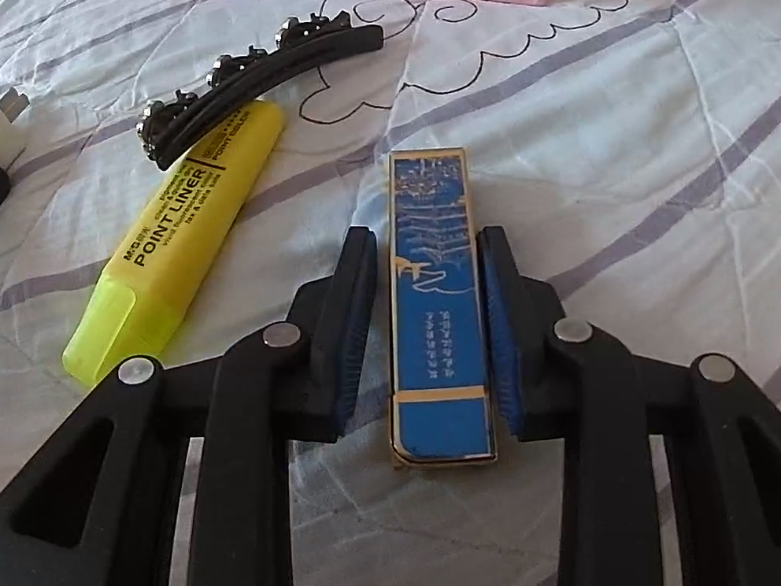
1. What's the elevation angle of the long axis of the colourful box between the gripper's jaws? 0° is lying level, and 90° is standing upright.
3 degrees
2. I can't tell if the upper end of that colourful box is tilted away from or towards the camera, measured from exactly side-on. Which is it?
Away
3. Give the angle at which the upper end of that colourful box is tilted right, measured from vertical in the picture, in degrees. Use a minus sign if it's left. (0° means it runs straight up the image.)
-2
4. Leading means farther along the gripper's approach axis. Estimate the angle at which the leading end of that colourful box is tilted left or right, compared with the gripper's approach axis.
Left by 1 degree
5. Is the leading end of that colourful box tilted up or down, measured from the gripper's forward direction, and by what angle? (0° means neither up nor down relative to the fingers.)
Up by 28 degrees
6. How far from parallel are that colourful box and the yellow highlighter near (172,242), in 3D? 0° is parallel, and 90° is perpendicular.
18 degrees
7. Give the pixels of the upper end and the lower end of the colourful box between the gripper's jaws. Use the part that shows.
(429,149) and (441,465)
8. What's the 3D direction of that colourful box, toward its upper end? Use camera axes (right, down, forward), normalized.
x=0.02, y=-0.89, z=0.45
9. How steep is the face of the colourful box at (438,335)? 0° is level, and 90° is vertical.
3 degrees
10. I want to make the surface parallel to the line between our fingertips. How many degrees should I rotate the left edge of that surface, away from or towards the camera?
Turn it towards the camera by 1 degree
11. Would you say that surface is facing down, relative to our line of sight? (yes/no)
No
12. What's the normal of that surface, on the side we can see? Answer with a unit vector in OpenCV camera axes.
x=-0.07, y=-0.45, z=-0.89
